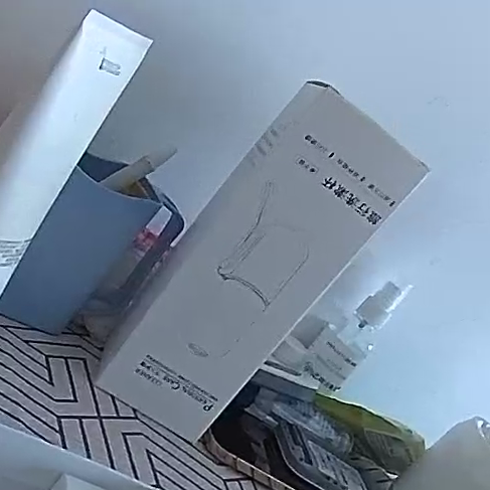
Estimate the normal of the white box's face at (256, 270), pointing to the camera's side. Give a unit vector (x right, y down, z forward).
[0.05, 0.26, -0.96]
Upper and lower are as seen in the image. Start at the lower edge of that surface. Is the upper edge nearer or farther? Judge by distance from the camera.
nearer
